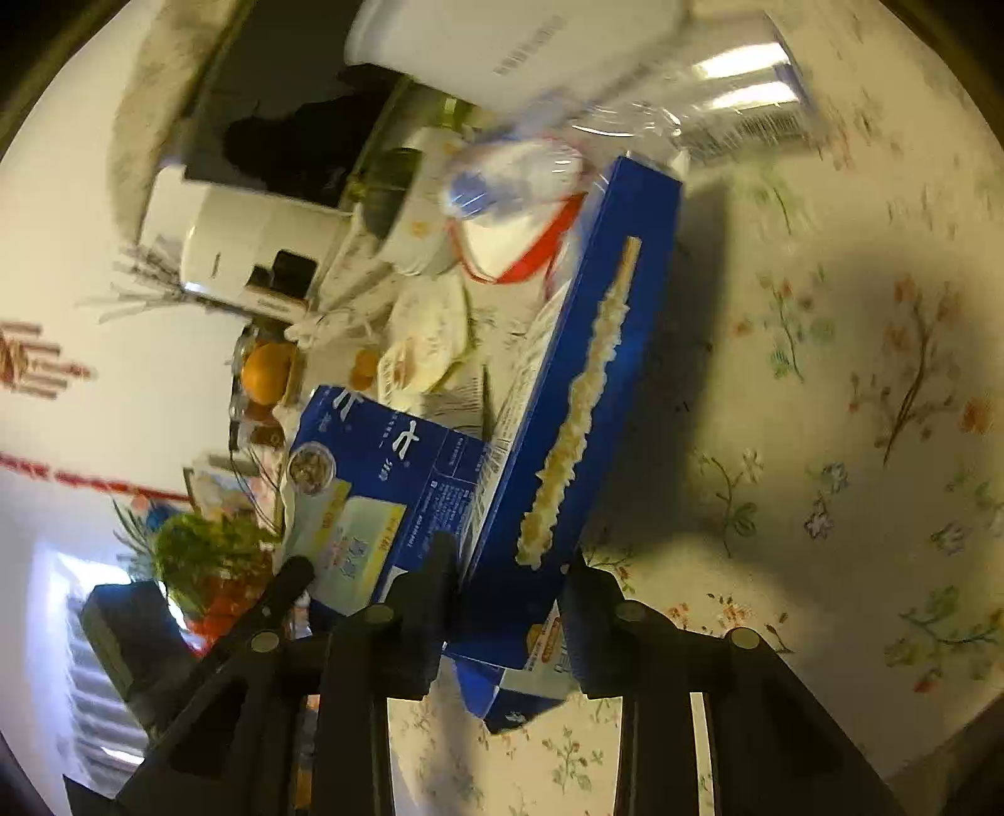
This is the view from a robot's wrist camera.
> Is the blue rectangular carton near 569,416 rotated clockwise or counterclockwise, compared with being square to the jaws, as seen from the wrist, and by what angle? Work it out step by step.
Ends: upper 647,163; lower 473,665
Axis, lower to upper (right, down, forward): [0.34, -0.93, 0.10]
Fingers: [0.00, -0.17, 0.98]
Result: 21° clockwise.
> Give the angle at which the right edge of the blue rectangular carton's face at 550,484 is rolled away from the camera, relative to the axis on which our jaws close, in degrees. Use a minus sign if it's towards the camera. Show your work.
Normal (right, down, forward): [0.00, -0.10, -1.00]
Line between the fingertips: [1.00, 0.00, 0.00]
Result: 0
